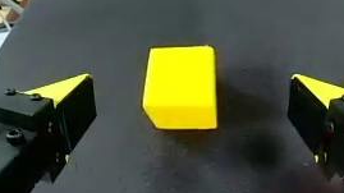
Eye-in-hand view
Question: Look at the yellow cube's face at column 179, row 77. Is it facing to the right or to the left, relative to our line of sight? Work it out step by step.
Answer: Normal (right, down, forward): (-0.18, -0.42, -0.89)
Result: Left.

